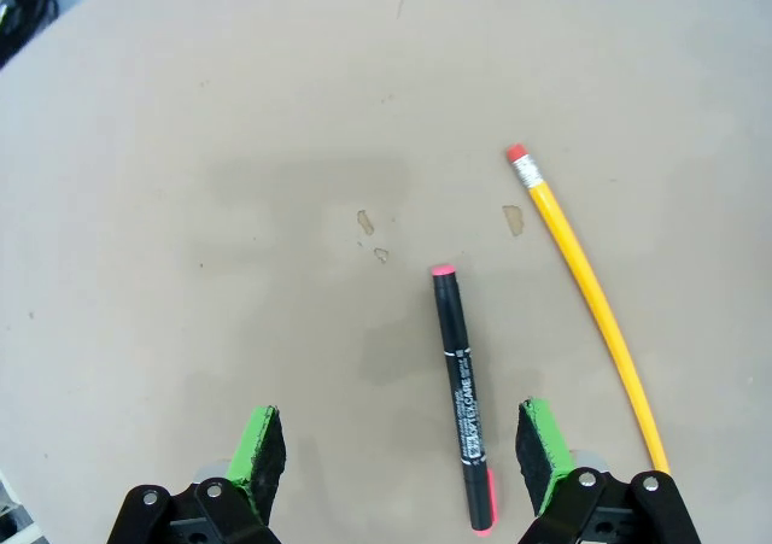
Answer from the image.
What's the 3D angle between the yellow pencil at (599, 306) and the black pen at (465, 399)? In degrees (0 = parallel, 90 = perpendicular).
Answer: 21°
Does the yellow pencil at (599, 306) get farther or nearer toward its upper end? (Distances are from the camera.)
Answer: nearer
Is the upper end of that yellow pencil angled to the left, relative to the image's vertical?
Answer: yes
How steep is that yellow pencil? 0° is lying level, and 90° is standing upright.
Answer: 0°
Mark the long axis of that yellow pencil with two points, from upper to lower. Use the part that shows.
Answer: (513, 146) and (665, 475)
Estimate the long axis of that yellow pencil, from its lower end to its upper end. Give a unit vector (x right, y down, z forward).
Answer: [-0.54, -0.84, -0.10]
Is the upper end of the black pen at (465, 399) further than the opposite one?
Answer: no
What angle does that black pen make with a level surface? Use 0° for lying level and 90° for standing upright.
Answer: 0°
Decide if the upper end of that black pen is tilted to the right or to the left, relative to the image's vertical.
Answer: to the left
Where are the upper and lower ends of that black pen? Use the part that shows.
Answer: (441, 265) and (484, 535)
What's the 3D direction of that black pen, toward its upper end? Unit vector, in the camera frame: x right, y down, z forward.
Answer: [-0.20, -0.97, -0.13]
